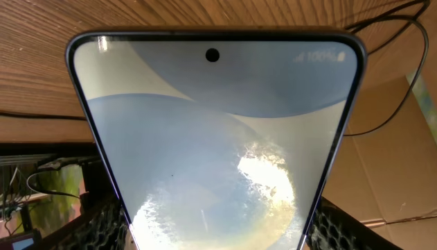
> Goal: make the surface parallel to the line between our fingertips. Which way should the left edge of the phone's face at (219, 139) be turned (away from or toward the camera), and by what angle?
turn it 1° toward the camera
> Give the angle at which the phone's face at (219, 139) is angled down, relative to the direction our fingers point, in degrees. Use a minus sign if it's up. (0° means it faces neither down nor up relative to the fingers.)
5
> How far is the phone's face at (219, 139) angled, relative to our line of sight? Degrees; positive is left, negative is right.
2
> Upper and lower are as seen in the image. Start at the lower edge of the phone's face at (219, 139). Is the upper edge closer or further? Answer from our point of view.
closer
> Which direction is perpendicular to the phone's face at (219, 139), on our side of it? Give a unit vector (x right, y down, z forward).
[-0.03, 0.51, -0.86]
